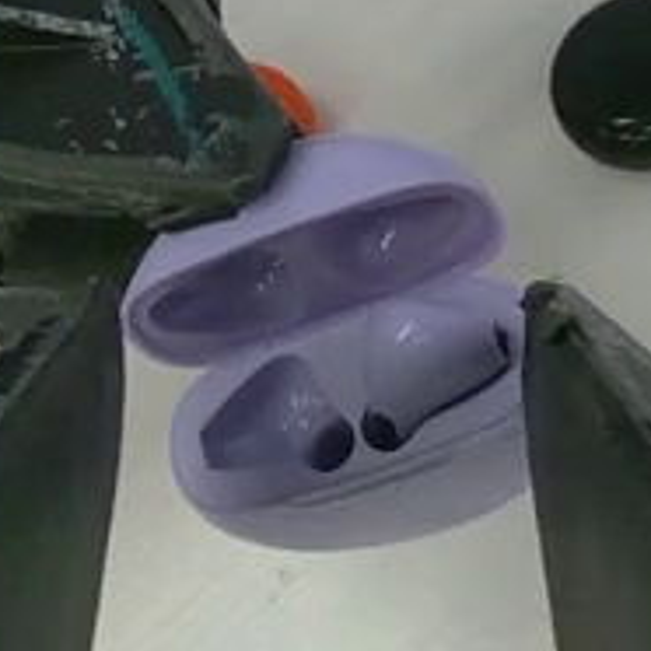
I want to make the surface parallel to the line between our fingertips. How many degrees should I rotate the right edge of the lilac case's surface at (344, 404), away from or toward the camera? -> turn it away from the camera by 11 degrees
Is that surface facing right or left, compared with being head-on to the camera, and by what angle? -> left by 10 degrees
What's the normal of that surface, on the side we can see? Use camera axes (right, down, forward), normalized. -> (-0.19, -0.02, -0.98)
